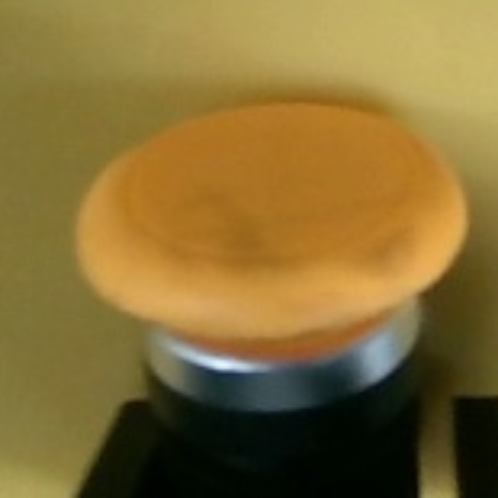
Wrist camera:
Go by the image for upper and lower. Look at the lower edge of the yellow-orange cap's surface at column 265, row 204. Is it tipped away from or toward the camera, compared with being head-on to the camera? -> toward
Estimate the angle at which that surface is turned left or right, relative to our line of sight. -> 4° left
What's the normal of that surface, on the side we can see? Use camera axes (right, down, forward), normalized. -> x=-0.05, y=-0.77, z=-0.64
